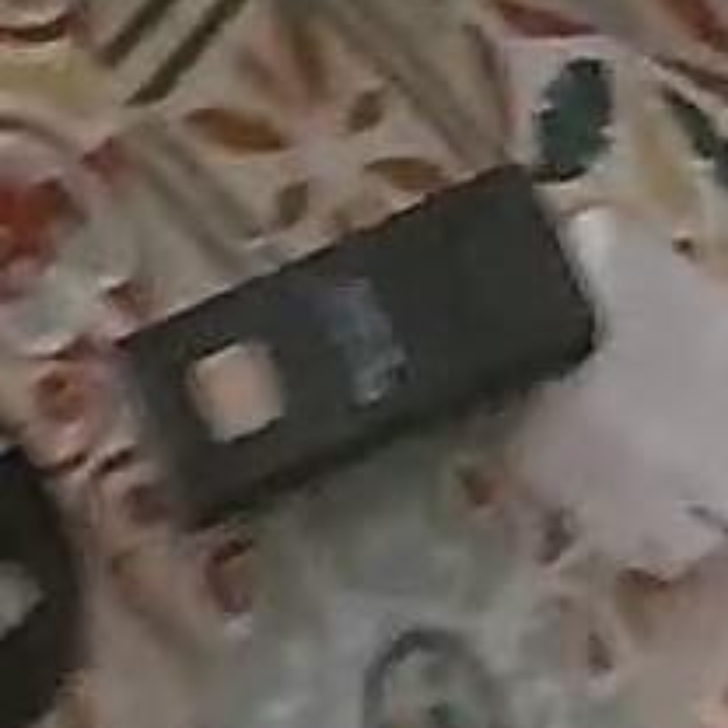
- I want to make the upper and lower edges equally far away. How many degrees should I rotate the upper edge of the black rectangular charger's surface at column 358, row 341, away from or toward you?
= turn it toward me by 18 deg
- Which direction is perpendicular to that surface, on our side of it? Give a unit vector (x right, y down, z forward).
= (0.09, -0.30, -0.95)
